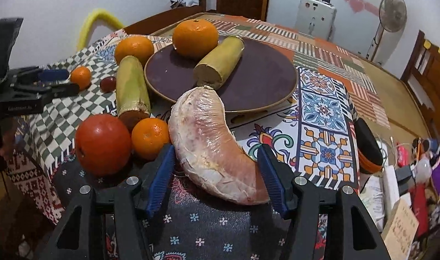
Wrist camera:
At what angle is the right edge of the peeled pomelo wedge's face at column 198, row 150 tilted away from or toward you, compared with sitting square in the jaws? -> 8° away from me
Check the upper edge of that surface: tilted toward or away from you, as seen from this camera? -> Away from me
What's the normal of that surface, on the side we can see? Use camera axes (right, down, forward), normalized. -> [0.17, -0.36, -0.92]
